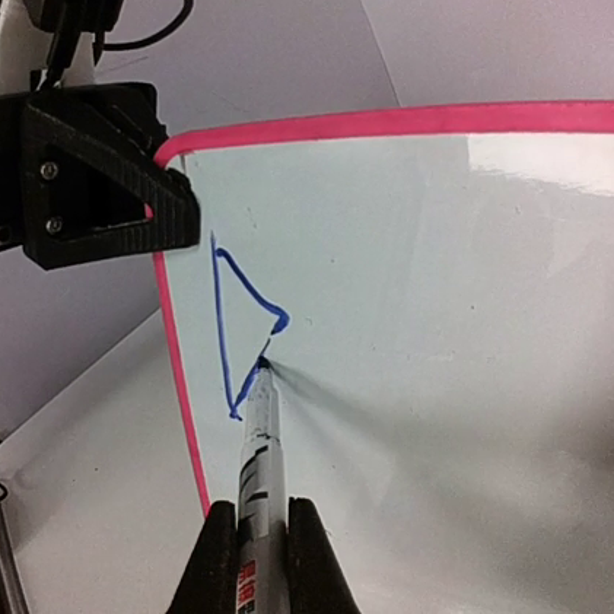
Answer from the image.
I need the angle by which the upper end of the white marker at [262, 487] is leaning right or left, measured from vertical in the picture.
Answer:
0°
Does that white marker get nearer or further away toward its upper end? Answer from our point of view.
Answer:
further away
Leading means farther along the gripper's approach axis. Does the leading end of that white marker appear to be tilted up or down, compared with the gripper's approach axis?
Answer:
down
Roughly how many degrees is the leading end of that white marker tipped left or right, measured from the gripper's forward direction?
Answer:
0°
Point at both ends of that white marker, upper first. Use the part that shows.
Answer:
[262, 360] and [262, 613]
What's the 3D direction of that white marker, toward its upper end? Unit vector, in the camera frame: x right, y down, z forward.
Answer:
(-0.08, -0.36, 0.93)
